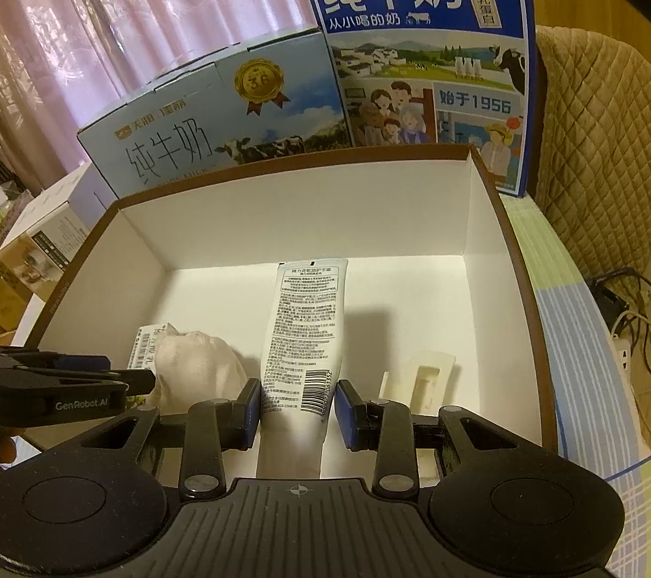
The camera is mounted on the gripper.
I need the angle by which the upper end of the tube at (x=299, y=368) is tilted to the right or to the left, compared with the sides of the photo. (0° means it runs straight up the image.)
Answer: right by 5 degrees
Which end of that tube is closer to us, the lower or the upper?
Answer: lower
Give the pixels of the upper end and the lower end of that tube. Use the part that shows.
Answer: (x=310, y=254) and (x=288, y=481)
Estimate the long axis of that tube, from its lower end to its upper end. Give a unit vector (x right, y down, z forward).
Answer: x=0.04, y=-0.78, z=0.62
